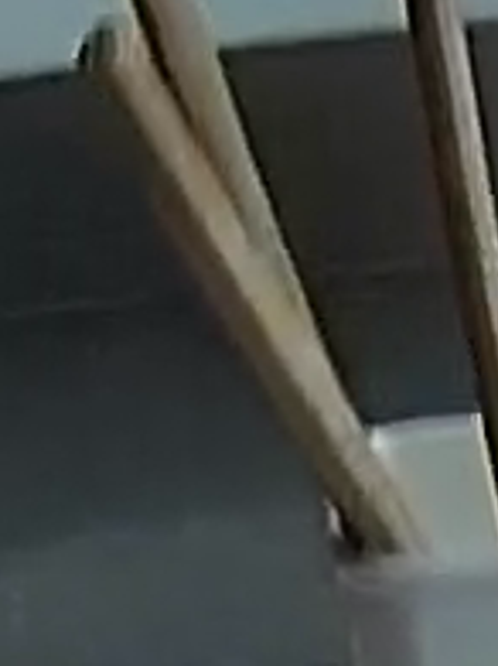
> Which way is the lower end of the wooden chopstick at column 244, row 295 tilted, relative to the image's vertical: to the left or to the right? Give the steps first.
Ends: lower column 401, row 561; upper column 94, row 28
Result: to the right
